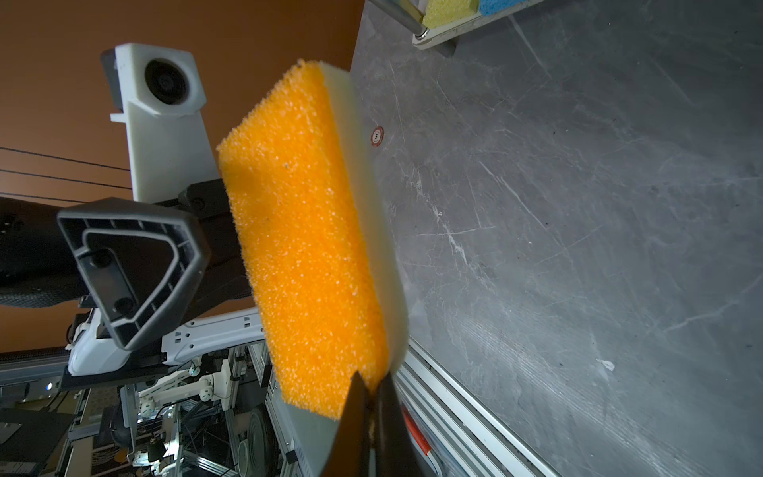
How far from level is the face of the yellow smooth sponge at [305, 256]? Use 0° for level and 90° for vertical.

21°

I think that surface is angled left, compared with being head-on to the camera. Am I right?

Yes

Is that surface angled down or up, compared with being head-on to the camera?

Down

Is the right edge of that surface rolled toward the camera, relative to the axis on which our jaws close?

Yes

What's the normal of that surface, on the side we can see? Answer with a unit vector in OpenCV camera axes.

x=-0.56, y=0.20, z=-0.81

